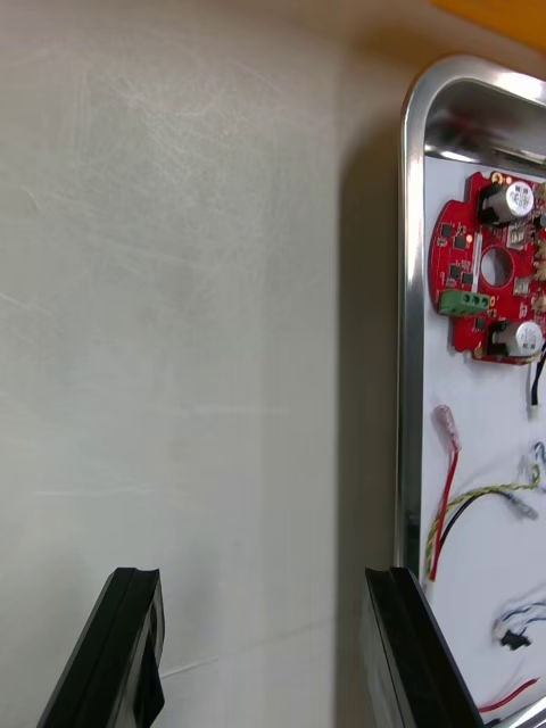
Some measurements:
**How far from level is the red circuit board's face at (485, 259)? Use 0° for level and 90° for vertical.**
4 degrees

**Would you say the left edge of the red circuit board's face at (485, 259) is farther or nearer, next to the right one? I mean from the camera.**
Nearer

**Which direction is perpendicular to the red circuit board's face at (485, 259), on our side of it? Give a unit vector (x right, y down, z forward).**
(0.42, 0.06, -0.91)

